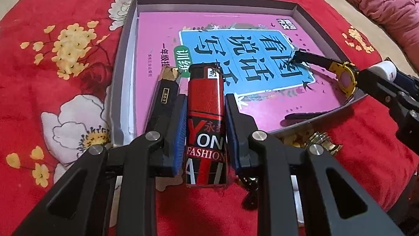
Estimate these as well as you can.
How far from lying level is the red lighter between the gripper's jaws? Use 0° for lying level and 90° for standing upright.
11 degrees
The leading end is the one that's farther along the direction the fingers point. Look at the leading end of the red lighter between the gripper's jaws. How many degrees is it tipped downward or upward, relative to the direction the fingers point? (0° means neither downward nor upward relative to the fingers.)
40 degrees up
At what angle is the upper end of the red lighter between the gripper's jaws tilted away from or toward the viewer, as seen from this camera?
14 degrees away
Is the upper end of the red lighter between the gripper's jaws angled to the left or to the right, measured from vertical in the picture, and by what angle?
1 degree left
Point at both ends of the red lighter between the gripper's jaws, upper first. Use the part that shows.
column 205, row 63 and column 207, row 186
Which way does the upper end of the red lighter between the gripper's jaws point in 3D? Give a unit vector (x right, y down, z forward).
x=-0.02, y=-0.97, z=0.25
